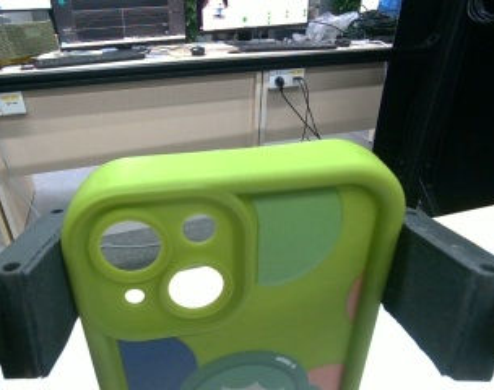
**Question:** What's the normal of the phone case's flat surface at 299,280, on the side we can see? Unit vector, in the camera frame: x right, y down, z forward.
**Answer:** (0.21, 0.37, -0.90)

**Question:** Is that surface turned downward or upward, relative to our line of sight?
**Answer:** down

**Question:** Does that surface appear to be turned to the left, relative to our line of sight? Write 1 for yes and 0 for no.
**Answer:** 0

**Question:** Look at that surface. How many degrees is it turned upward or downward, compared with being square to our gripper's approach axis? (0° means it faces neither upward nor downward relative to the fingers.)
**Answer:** 4° down

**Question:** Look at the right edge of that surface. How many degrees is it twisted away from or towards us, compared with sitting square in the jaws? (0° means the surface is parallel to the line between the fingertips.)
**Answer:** 5° away

